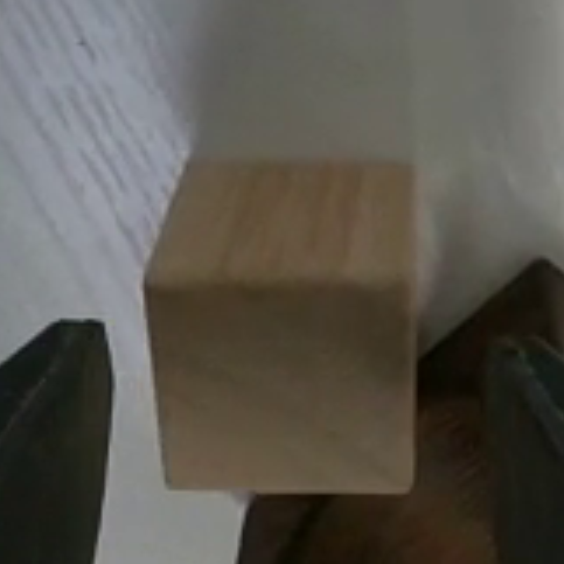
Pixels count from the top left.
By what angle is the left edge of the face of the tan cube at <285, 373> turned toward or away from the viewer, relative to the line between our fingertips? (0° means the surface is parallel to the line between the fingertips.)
toward by 2 degrees
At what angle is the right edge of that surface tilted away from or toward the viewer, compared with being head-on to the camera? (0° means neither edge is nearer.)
away by 2 degrees
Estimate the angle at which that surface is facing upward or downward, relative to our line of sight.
down by 31 degrees
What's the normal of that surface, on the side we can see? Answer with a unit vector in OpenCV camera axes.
(0.02, 0.45, -0.89)
